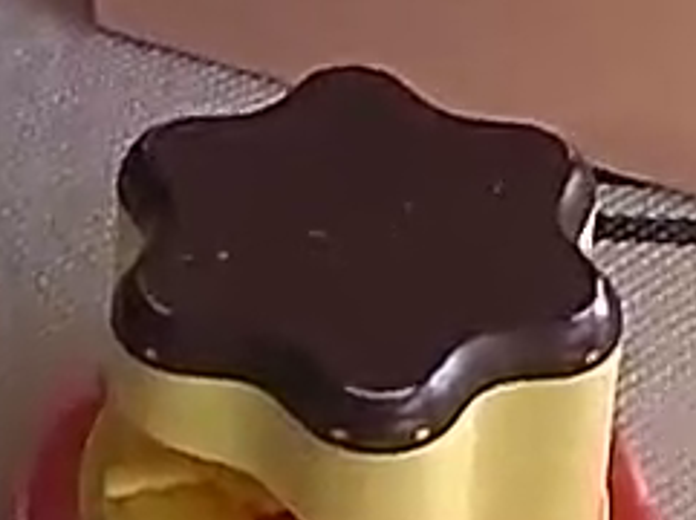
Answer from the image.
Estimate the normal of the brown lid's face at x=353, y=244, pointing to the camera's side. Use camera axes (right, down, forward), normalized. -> (-0.06, -0.68, -0.73)
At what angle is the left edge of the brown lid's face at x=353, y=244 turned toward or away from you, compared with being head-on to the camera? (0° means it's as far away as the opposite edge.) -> Away from me by 4°.
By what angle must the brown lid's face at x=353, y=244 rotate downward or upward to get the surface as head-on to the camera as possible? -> Turn it downward by 43°.
